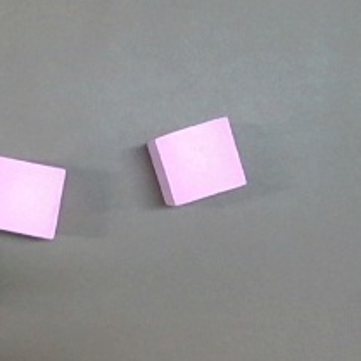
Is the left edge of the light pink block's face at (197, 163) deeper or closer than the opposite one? closer
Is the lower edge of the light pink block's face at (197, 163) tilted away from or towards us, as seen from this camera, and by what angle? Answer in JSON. {"direction": "towards", "degrees": 5}
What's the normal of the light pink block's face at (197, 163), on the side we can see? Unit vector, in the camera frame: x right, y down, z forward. [0.13, -0.06, -0.99]
